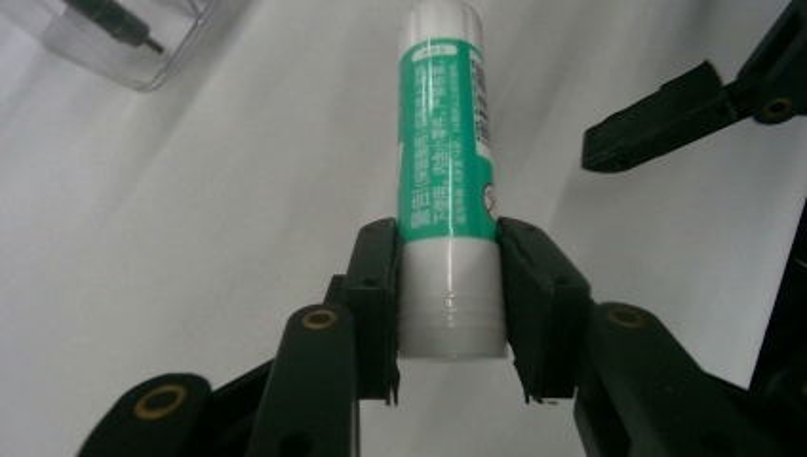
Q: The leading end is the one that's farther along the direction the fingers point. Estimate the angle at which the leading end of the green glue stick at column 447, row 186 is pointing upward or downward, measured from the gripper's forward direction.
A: Up by 56°
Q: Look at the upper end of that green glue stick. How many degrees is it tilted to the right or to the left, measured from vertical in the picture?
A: Left by 4°
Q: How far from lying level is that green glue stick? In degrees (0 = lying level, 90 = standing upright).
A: 3°
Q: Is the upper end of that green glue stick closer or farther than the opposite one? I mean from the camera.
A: Farther
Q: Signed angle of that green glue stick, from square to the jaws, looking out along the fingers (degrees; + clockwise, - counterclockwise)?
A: -2
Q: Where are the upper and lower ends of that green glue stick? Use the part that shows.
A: column 435, row 0 and column 457, row 358
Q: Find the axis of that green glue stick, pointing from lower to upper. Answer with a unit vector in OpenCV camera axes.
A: [-0.03, -0.96, 0.28]
